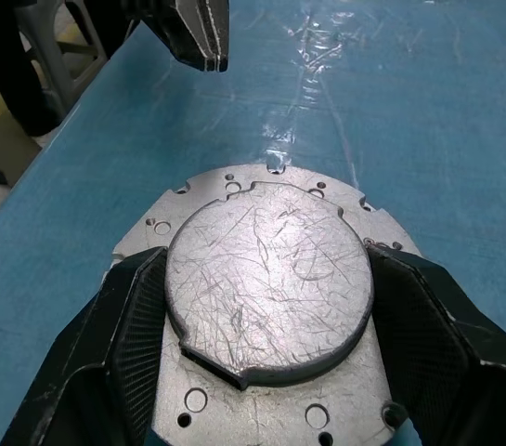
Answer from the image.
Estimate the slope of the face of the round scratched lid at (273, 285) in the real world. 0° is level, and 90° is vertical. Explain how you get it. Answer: Normal (right, down, forward): x=0.02, y=-0.62, z=-0.78
Up: x=0.06, y=-0.61, z=-0.79
Result: 2 degrees
